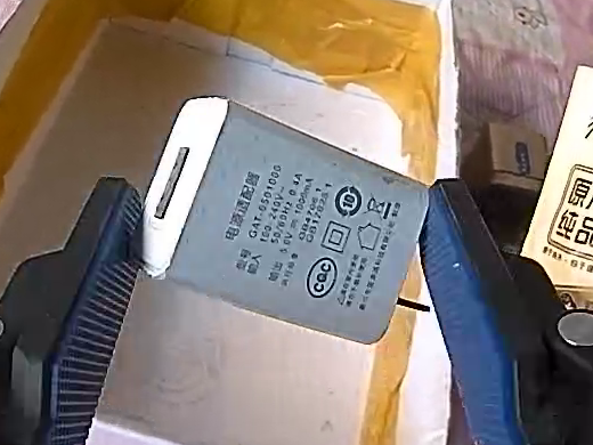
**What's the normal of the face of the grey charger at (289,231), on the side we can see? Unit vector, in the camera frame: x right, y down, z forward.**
[0.43, 0.14, -0.89]

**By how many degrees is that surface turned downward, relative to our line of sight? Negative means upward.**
10

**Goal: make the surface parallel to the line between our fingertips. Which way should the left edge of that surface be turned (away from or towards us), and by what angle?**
Turn it away from us by 23°.

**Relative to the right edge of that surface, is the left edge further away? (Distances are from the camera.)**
No.

